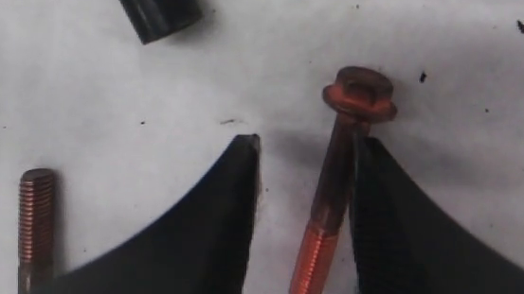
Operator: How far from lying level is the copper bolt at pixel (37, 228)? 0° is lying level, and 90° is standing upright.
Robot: 3 deg
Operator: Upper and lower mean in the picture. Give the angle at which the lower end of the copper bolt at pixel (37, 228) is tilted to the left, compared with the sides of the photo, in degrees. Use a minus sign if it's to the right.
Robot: 2
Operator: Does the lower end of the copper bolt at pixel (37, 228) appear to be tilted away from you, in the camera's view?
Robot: yes
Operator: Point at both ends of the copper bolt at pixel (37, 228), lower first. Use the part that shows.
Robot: (35, 292) and (40, 168)
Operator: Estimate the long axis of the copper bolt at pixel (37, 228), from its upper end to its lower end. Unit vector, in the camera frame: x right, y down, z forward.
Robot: [-0.09, 0.94, 0.33]
